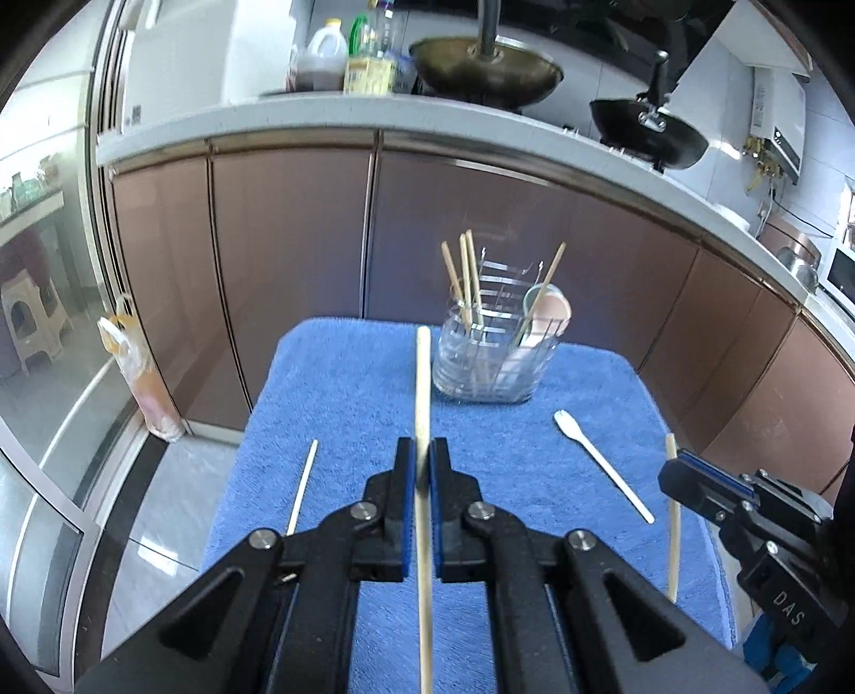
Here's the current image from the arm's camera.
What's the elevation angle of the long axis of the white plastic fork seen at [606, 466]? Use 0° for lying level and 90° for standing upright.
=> 2 degrees
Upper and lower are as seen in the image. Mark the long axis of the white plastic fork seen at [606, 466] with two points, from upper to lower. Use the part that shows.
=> [556, 411] and [653, 522]
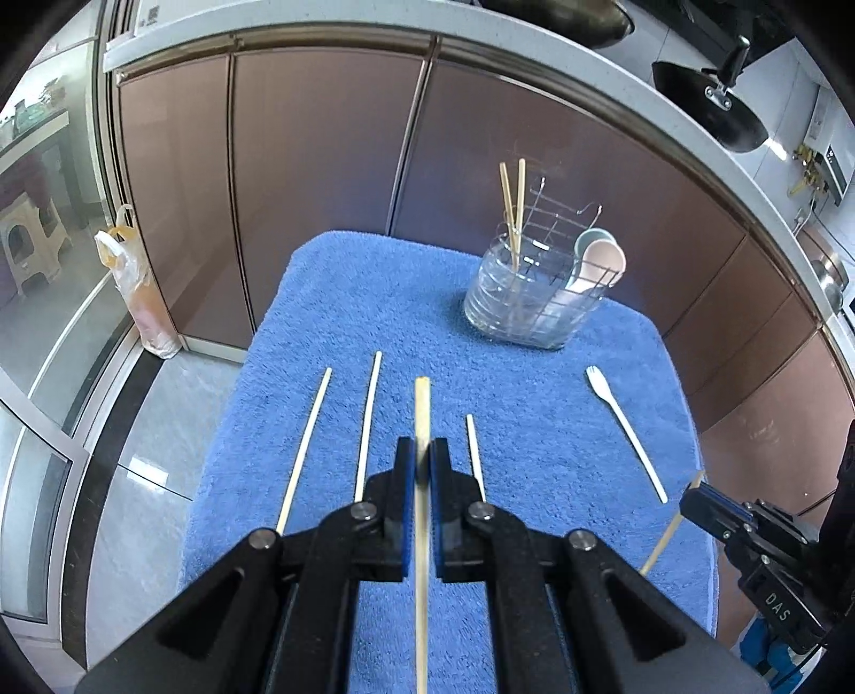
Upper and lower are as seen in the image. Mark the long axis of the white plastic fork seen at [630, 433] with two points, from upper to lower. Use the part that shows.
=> [588, 366] and [666, 502]
